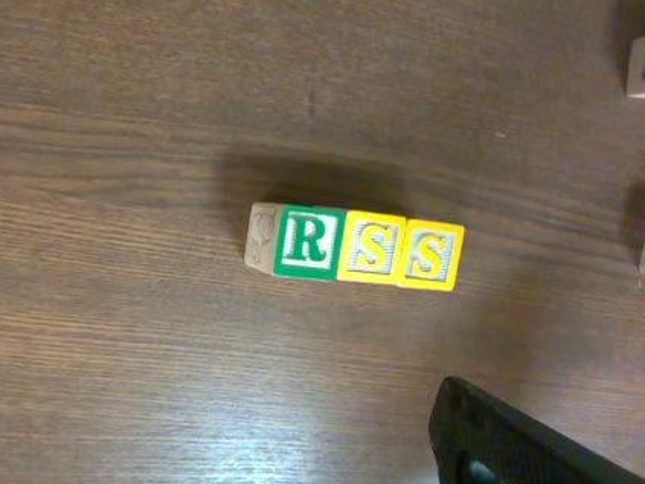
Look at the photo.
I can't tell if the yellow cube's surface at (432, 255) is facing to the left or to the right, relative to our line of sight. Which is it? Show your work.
Normal (right, down, forward): (0.51, 0.13, -0.85)
Result: Right.
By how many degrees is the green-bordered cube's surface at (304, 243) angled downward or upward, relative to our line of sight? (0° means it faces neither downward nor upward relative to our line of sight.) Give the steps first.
Normal (right, down, forward): (0.49, 0.13, -0.86)
Result: 8 degrees down.
